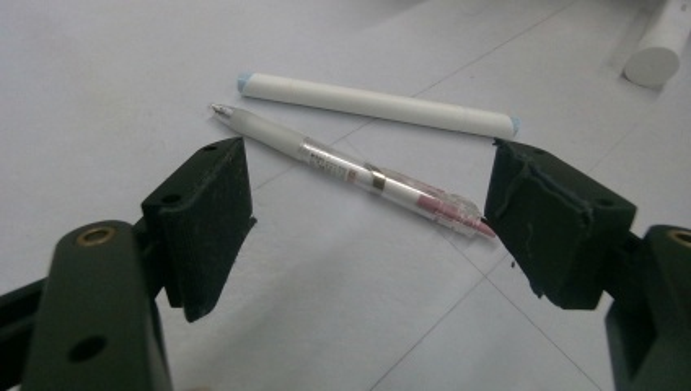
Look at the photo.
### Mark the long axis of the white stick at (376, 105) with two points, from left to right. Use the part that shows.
(238, 83) and (517, 129)

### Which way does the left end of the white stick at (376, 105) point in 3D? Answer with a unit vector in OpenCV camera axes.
x=-0.99, y=-0.17, z=0.02

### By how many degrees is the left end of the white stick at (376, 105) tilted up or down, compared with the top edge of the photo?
9 degrees up

